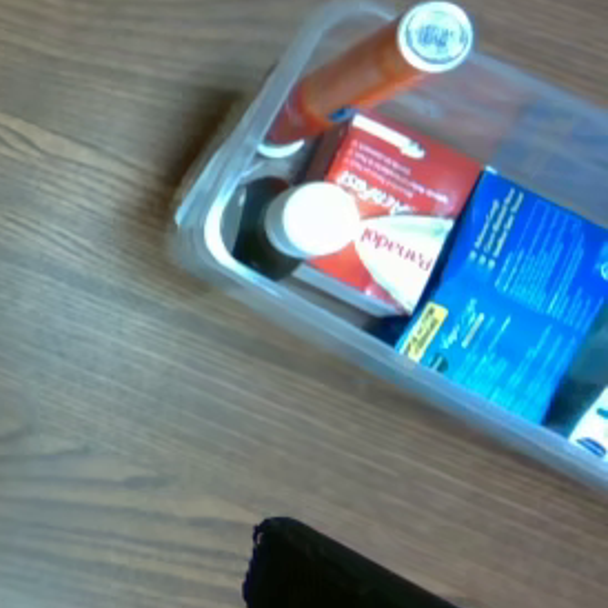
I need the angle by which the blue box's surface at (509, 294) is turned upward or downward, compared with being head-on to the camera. 4 degrees up.
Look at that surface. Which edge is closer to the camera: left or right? Left.
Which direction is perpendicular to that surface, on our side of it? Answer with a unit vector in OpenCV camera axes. (0.43, -0.04, -0.90)
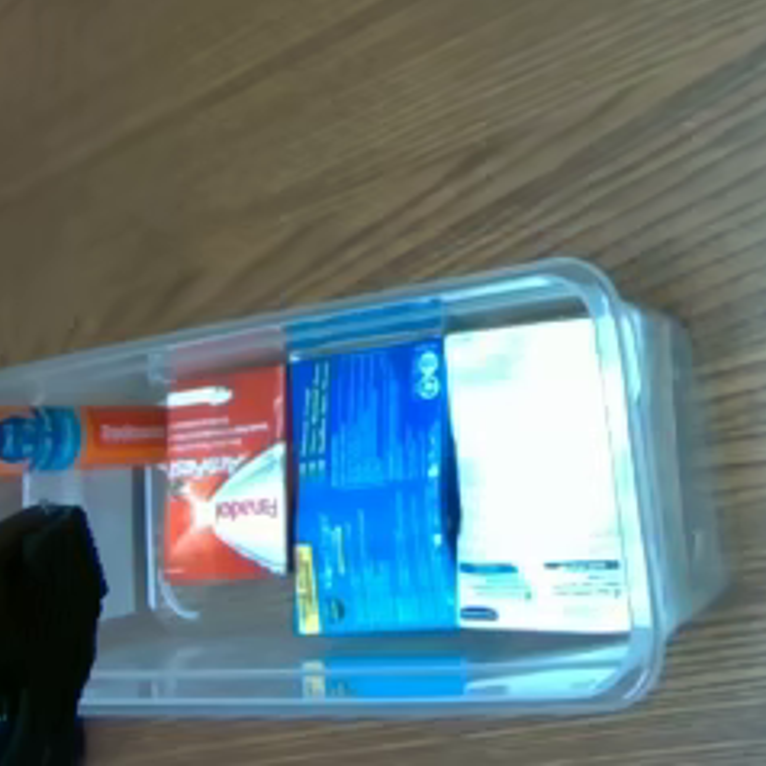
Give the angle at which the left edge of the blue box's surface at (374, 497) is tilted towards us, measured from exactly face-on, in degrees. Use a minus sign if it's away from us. -41
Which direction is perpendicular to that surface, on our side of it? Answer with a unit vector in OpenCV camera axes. (-0.65, -0.02, -0.76)
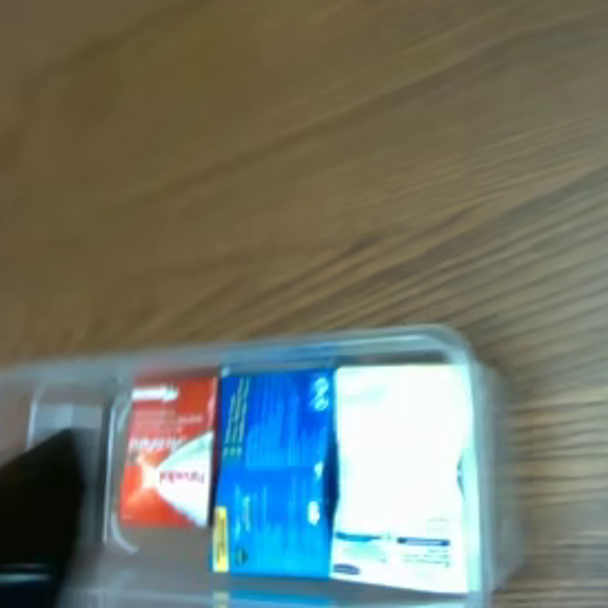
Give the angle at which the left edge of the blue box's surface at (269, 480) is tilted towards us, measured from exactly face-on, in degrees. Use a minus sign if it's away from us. -37
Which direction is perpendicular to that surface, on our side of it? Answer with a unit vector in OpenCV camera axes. (-0.57, -0.16, -0.81)
